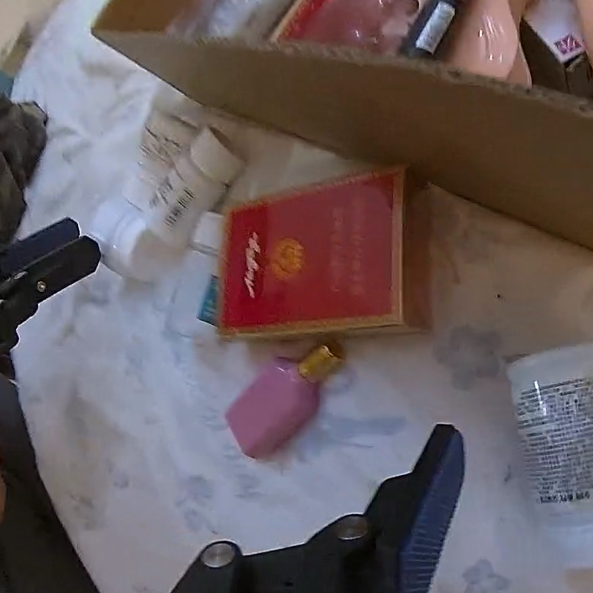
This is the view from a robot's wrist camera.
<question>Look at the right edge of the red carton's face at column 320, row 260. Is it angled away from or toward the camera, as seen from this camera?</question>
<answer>Toward</answer>
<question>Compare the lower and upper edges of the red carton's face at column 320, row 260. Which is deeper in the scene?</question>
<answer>Upper</answer>
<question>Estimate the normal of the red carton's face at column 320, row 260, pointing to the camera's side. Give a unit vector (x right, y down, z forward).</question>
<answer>x=-0.62, y=-0.14, z=-0.77</answer>
